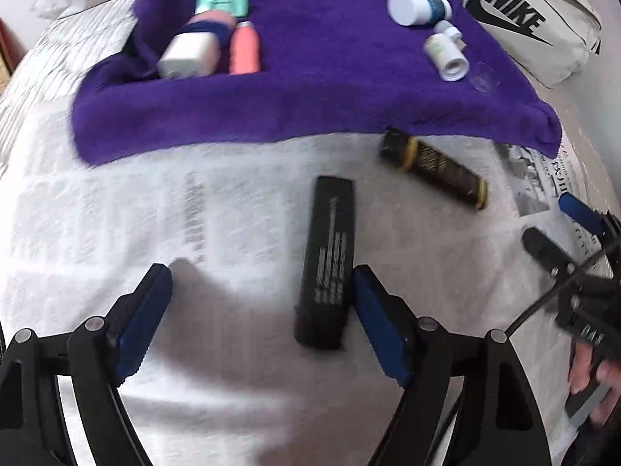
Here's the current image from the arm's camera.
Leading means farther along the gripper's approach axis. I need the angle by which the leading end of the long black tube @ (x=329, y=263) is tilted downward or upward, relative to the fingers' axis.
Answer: 47 deg up
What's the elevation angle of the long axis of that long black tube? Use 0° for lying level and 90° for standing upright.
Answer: 1 deg
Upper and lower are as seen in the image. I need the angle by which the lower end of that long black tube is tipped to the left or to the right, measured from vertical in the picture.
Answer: 6 deg left
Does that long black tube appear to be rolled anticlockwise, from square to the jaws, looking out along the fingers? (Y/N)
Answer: N
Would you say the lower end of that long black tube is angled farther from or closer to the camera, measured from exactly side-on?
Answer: closer
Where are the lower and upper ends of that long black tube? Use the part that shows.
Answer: (x=318, y=350) and (x=335, y=176)
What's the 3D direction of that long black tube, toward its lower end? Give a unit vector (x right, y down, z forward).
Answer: [-0.10, 0.92, -0.37]
